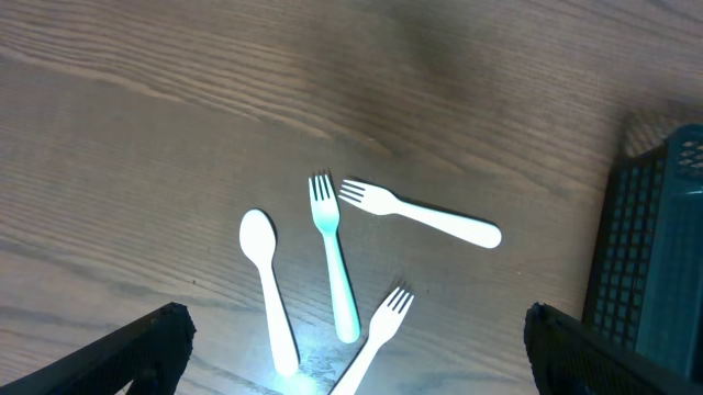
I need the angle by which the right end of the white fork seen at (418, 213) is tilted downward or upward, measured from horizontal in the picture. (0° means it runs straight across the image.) downward by 18 degrees
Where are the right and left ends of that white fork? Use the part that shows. (501, 239) and (340, 188)
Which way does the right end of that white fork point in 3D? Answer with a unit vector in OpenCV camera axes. [0.95, 0.30, -0.06]
